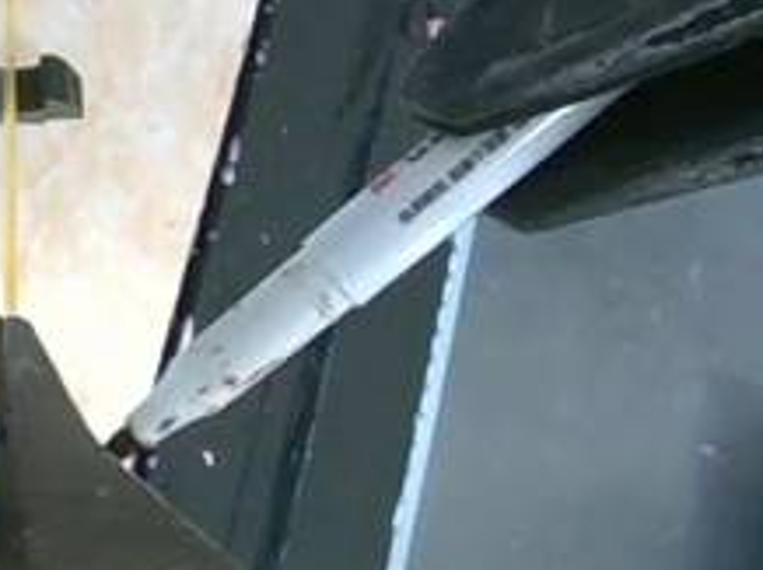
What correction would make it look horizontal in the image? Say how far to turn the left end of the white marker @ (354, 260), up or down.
turn it up by 37 degrees
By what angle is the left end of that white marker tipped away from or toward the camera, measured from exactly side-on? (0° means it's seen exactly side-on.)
away from the camera by 1 degree
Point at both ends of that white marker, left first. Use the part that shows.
(128, 432) and (593, 77)
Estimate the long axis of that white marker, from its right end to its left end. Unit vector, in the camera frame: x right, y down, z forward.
(-0.79, 0.62, 0.01)
